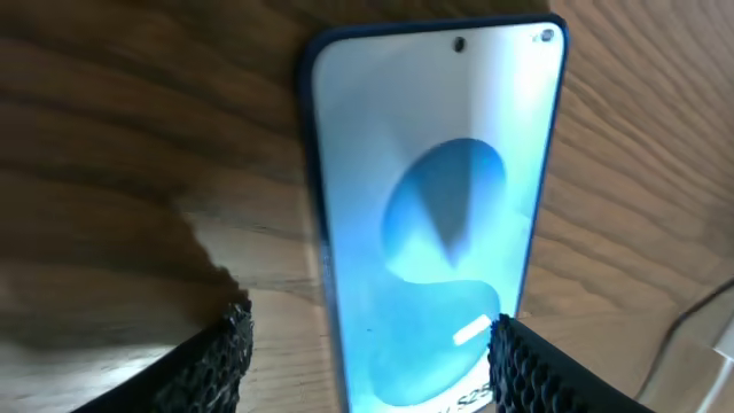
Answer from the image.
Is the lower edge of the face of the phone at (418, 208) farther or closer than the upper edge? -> Farther.
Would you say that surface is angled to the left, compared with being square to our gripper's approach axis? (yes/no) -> No.
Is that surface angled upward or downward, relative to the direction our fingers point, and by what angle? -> 0 degrees.
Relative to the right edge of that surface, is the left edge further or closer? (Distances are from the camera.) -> Closer.
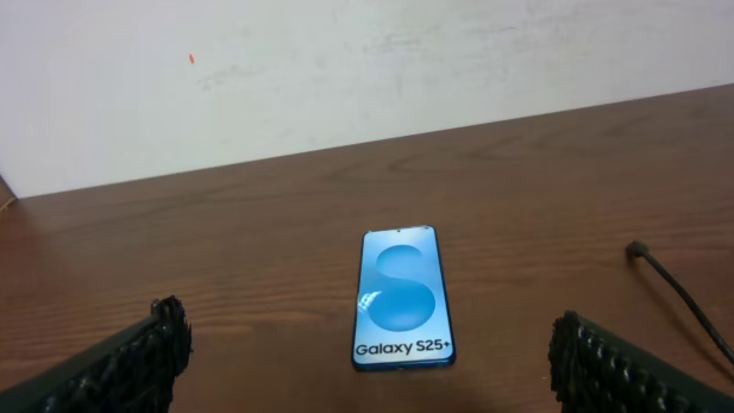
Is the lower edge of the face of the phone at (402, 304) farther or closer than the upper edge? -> Closer.
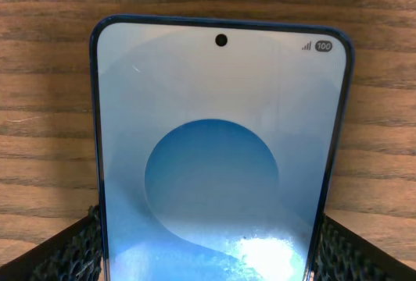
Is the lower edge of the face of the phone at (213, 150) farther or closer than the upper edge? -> Farther.
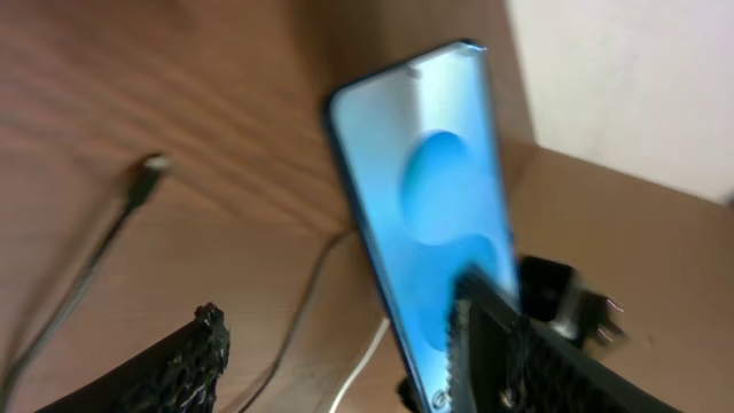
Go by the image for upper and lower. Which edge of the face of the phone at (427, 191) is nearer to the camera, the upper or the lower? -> The upper edge.
